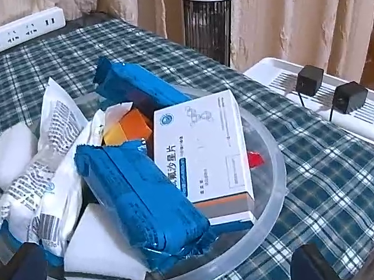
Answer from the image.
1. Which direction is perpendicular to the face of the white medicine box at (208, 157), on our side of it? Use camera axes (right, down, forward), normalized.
(-0.34, -0.51, -0.79)
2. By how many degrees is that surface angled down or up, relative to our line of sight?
Up by 29 degrees.
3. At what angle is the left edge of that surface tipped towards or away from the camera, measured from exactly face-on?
Away from the camera by 19 degrees.
